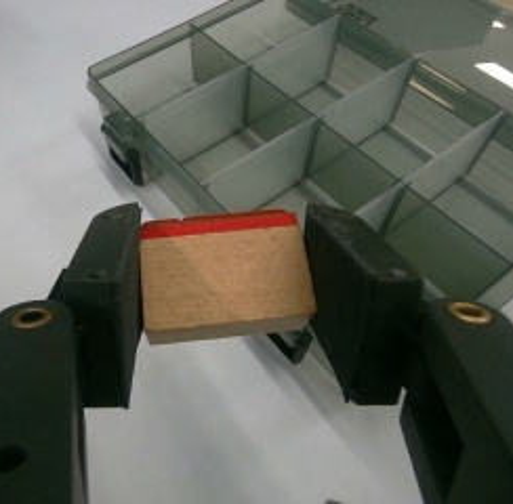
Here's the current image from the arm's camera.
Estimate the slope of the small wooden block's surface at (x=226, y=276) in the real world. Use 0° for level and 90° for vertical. 14 degrees
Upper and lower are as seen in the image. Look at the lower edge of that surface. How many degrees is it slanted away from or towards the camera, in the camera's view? 16 degrees towards the camera
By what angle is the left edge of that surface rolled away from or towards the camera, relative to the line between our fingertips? 0 degrees
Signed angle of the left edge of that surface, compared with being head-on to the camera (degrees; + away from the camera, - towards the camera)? -5
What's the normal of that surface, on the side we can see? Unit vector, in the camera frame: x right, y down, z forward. x=0.15, y=-0.32, z=-0.94
